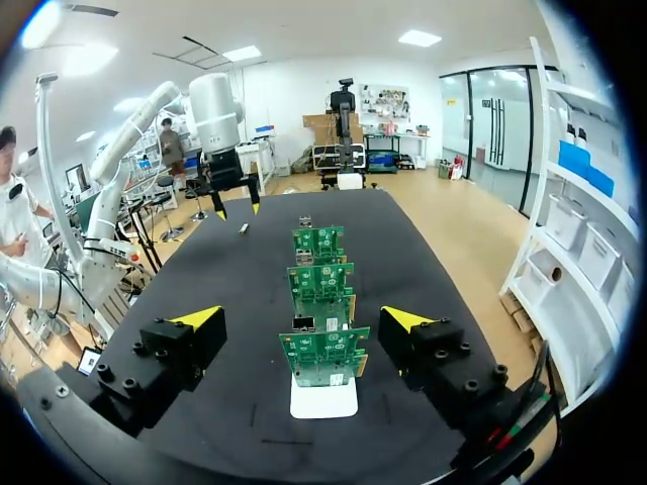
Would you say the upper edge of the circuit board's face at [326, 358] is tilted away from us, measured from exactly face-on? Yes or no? no
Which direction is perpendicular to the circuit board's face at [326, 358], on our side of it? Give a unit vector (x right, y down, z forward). x=0.06, y=0.52, z=-0.85
